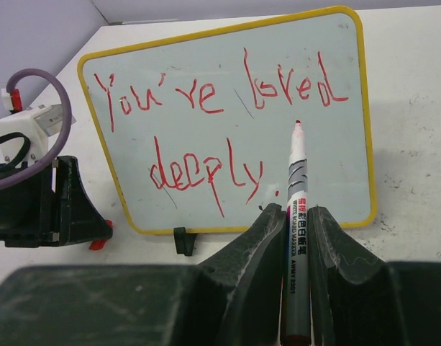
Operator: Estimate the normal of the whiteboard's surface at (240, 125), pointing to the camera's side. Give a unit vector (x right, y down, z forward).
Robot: (-0.41, 0.31, -0.86)
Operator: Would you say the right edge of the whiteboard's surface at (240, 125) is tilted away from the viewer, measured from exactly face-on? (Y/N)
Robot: N
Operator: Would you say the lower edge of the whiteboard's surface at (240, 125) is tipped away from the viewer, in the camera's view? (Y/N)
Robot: Y
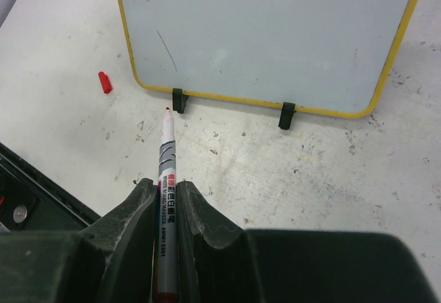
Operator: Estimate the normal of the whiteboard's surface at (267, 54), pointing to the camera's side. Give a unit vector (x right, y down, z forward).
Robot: (-0.35, 0.59, -0.73)
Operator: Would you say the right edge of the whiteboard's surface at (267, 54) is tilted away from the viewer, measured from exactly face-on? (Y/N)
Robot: N
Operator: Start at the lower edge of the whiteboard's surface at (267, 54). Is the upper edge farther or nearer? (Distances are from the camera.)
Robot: Nearer.
